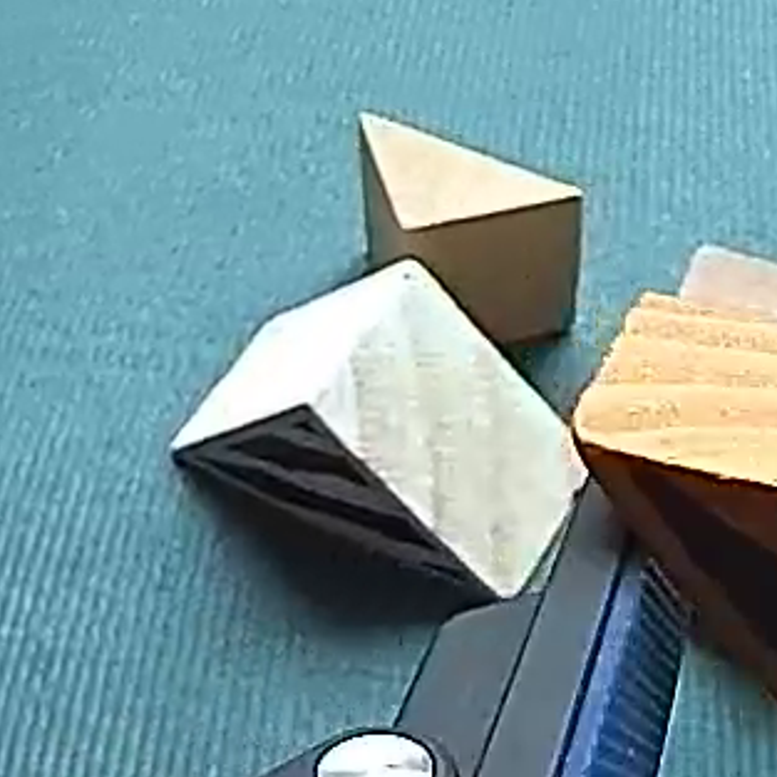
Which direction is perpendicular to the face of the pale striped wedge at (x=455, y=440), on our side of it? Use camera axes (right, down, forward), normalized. [0.54, -0.20, -0.82]
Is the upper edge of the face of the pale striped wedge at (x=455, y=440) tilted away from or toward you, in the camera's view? away
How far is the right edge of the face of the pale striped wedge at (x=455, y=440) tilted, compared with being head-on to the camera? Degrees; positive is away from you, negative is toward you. 35
